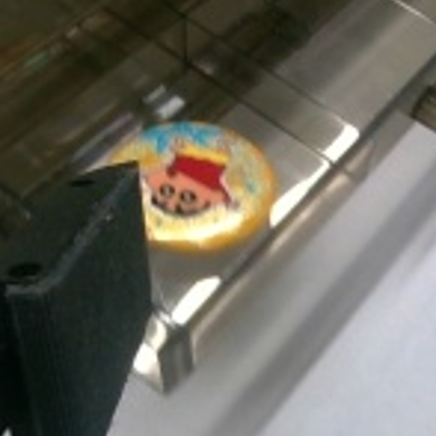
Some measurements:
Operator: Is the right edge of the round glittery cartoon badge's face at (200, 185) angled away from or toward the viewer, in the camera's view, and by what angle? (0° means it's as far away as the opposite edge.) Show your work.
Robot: Normal (right, down, forward): x=0.01, y=-0.60, z=-0.80
Result: toward by 1°
